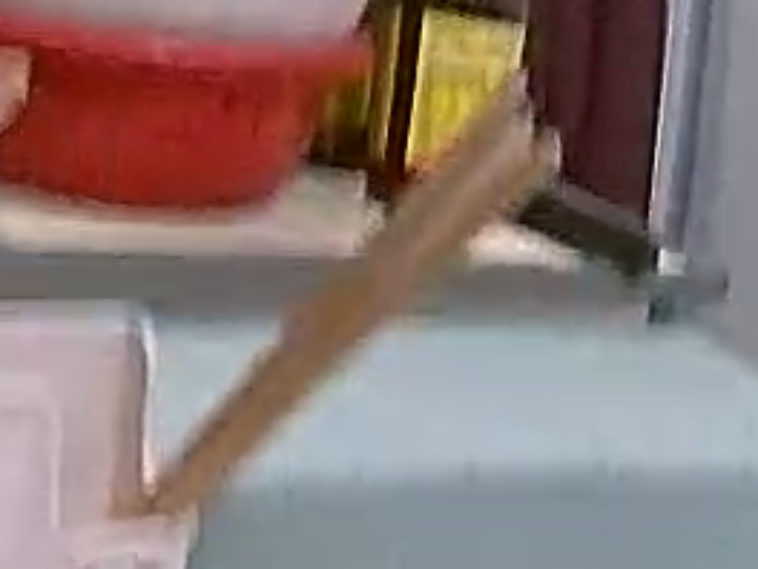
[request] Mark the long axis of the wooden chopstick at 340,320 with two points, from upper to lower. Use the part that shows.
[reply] 536,114 and 137,523
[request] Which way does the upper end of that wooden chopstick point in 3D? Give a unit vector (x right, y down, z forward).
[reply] [0.69, -0.68, -0.24]
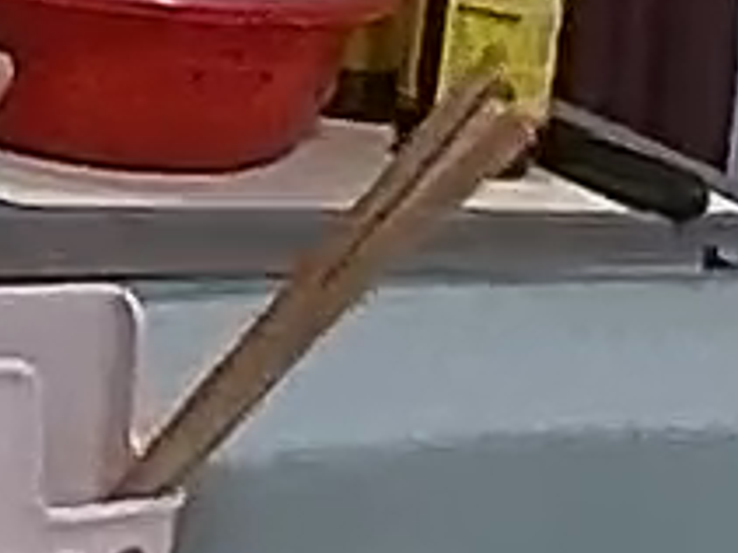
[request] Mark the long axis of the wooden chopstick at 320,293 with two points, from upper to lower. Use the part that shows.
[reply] 508,88 and 128,496
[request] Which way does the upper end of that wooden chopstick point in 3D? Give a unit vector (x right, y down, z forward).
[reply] [0.66, -0.69, -0.29]
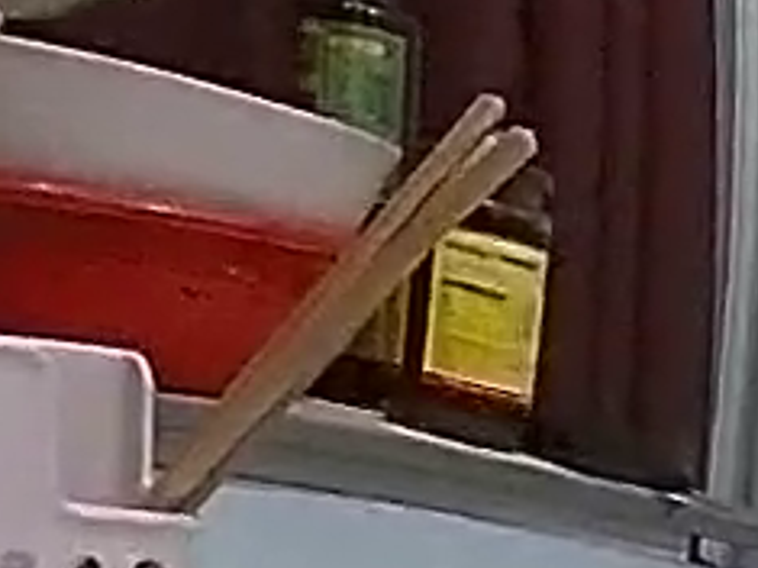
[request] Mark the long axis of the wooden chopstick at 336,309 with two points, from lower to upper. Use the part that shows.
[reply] 159,510 and 511,113
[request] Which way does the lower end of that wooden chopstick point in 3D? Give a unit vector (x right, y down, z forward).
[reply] [-0.66, 0.75, 0.05]
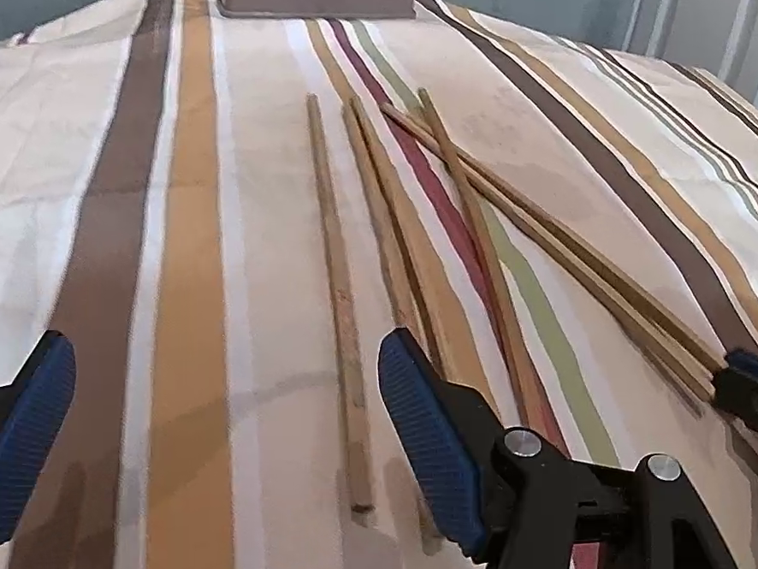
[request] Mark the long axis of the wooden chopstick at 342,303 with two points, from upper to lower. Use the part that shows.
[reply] 310,94 and 362,512
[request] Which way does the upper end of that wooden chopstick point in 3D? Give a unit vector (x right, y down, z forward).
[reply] [-0.16, -0.73, 0.66]
